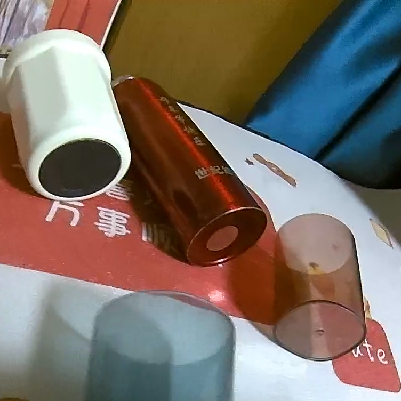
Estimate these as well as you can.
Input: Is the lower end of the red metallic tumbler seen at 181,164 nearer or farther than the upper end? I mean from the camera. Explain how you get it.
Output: Ends: lower 236,256; upper 119,77
Axis, upper to lower (right, down, forward): (0.42, 0.71, -0.56)
Result: Nearer.
